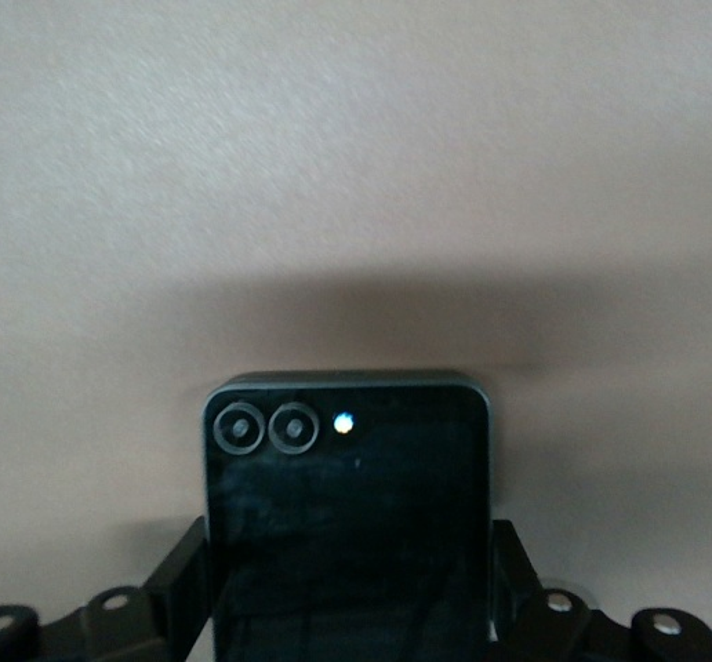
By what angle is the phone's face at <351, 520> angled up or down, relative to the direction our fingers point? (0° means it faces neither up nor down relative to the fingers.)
down by 2 degrees

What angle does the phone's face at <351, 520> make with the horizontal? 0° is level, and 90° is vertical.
6 degrees

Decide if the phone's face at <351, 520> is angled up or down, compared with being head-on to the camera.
down

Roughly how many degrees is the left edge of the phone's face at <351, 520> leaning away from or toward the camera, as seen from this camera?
away from the camera by 2 degrees

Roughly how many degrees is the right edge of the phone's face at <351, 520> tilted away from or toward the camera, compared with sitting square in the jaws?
away from the camera by 2 degrees

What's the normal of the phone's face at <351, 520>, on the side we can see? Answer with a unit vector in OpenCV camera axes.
x=-0.02, y=0.11, z=-0.99

